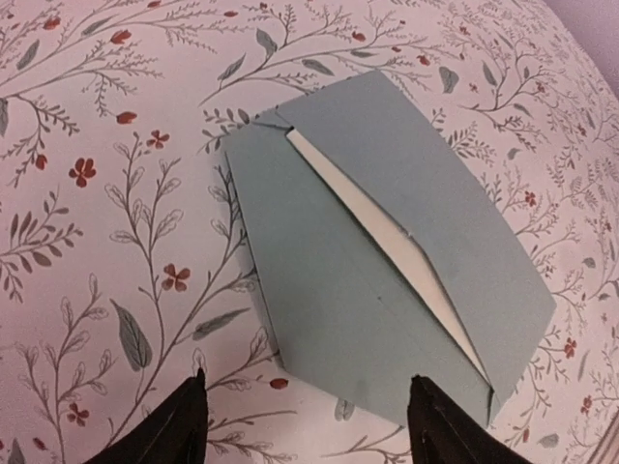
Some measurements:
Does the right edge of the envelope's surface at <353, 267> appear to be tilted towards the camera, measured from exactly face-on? no
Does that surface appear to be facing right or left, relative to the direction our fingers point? right
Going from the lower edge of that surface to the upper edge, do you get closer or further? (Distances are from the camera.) further
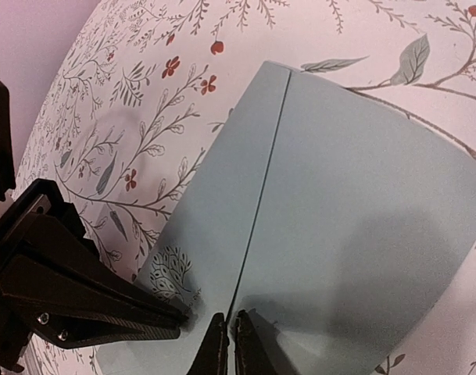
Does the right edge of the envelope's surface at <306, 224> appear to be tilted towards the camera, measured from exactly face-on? yes
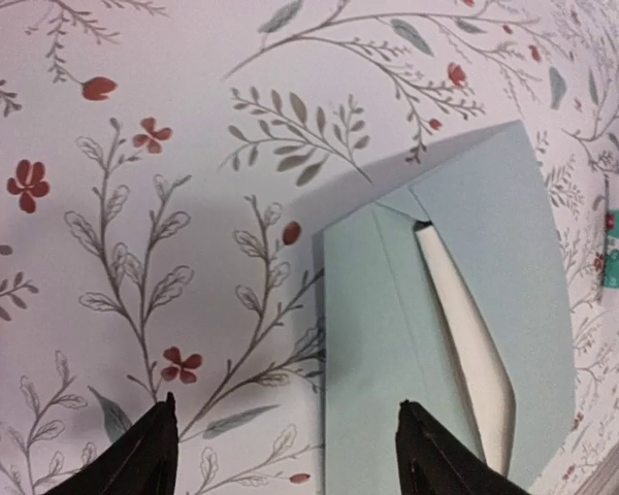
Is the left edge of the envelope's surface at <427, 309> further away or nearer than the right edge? nearer
